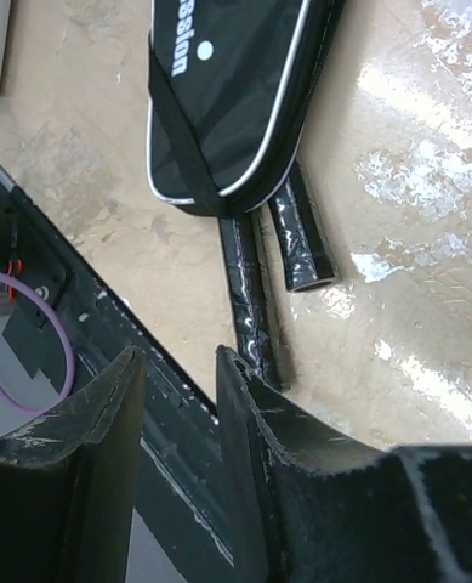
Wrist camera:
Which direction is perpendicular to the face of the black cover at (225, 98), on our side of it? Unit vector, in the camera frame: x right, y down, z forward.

x=-0.53, y=-0.08, z=-0.85

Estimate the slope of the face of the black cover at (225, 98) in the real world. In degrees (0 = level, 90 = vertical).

4 degrees

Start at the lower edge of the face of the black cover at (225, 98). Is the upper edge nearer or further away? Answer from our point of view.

Further away

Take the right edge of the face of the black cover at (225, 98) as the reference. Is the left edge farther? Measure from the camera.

Yes

